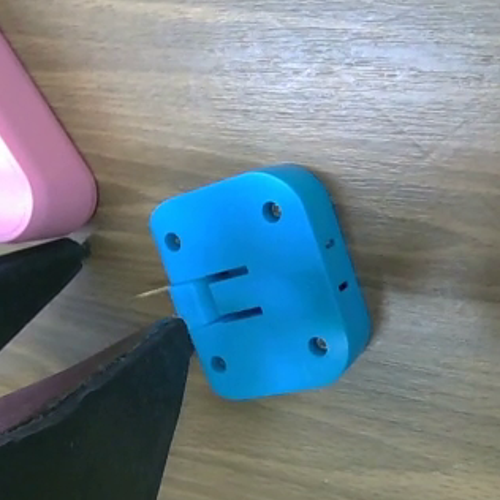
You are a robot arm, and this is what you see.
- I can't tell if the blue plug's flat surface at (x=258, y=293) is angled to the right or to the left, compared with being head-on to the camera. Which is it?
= Left
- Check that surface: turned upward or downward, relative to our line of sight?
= Down
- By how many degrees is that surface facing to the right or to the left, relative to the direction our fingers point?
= 22° left
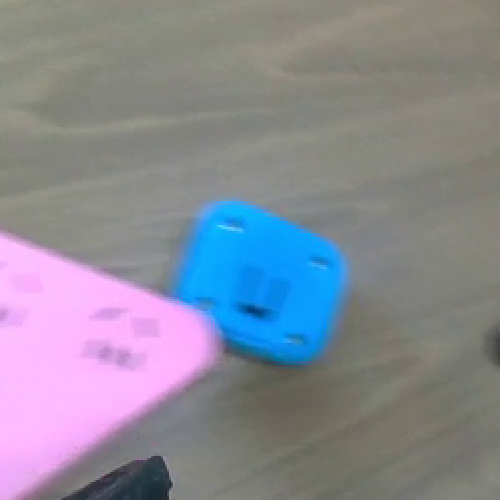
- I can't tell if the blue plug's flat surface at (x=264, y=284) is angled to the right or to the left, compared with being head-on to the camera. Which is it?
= Right
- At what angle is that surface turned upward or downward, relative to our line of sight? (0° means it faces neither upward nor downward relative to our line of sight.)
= 13° up
